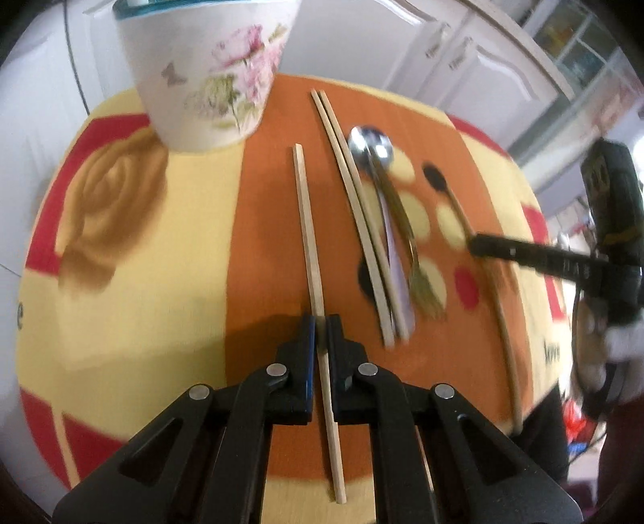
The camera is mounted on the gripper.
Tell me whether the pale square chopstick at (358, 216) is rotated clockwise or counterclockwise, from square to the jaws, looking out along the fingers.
CCW

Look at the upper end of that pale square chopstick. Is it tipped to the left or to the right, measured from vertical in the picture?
left

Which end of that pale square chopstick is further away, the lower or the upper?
upper

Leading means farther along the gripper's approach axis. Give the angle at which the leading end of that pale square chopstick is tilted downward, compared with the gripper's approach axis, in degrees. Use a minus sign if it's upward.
-56

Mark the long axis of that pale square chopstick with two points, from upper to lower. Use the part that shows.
(314, 90) and (392, 347)

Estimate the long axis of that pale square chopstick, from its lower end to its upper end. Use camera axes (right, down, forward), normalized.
x=-0.20, y=-0.93, z=0.31

